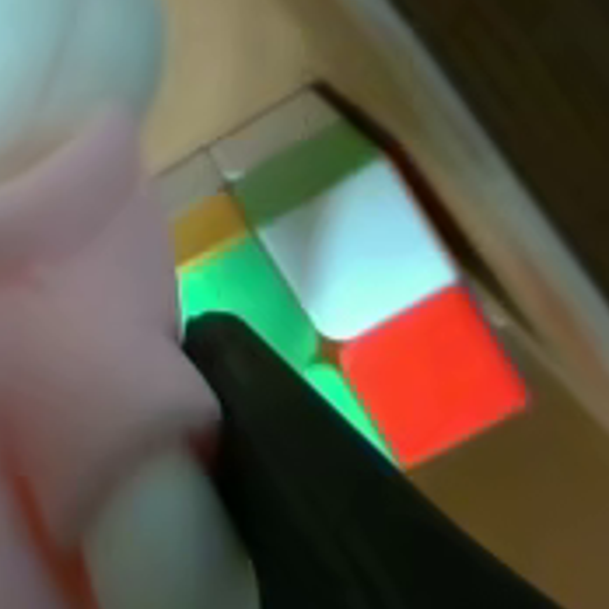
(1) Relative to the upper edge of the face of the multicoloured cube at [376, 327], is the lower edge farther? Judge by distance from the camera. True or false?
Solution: True
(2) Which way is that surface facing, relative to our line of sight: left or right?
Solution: Right
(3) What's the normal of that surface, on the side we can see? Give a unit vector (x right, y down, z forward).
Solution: (0.22, 0.38, -0.90)
